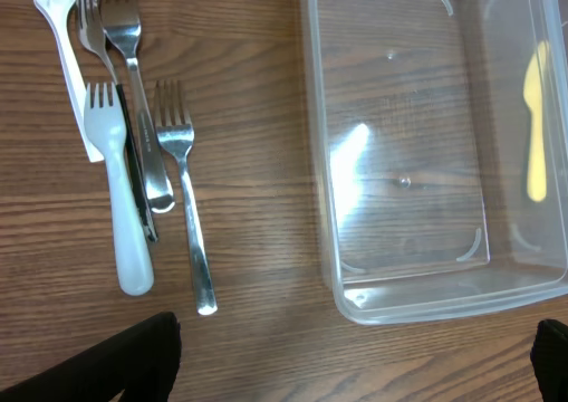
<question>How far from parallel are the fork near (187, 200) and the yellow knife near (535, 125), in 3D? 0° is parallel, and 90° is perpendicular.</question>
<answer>11°</answer>
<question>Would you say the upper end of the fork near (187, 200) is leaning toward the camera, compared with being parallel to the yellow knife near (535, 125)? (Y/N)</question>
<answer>N</answer>
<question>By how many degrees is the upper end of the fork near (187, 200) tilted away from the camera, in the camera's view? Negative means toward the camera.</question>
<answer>7</answer>
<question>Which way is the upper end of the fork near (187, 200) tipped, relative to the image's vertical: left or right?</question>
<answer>left</answer>
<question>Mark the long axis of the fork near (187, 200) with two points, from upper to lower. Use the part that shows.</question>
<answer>(166, 82) and (208, 314)</answer>
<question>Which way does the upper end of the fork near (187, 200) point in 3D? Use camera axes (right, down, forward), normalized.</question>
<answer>(-0.18, -0.98, 0.07)</answer>
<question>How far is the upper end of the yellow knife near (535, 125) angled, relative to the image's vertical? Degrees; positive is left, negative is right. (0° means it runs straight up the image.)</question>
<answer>2</answer>
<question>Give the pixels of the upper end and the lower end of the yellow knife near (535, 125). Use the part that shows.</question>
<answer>(533, 43) and (538, 201)</answer>
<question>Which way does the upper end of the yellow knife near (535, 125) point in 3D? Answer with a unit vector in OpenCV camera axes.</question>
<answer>(-0.11, -0.99, -0.10)</answer>
